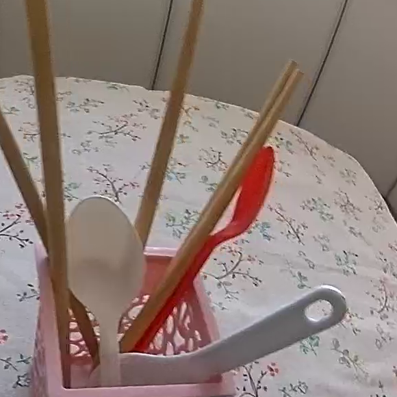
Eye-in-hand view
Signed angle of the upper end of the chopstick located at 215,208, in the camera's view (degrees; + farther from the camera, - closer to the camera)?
7
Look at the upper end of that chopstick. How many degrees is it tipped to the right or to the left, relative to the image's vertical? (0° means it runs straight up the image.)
Right by 31 degrees
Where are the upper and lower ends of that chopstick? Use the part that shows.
296,63 and 122,352
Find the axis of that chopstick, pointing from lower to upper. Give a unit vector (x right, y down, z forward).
[0.53, -0.84, 0.10]
